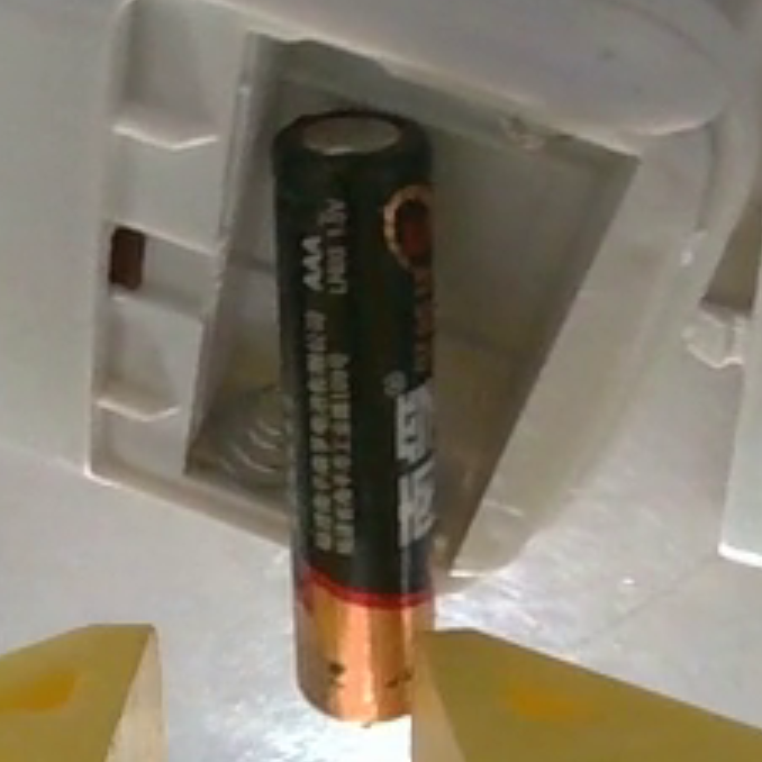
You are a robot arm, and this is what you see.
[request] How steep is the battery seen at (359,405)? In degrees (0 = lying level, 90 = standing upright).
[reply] 15°
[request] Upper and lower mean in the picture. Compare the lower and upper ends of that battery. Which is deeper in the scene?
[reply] Lower
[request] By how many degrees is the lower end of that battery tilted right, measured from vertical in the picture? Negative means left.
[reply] 0
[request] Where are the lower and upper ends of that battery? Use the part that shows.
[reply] (362,719) and (357,109)
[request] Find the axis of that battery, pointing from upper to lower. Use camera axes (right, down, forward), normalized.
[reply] (0.00, 0.82, 0.57)
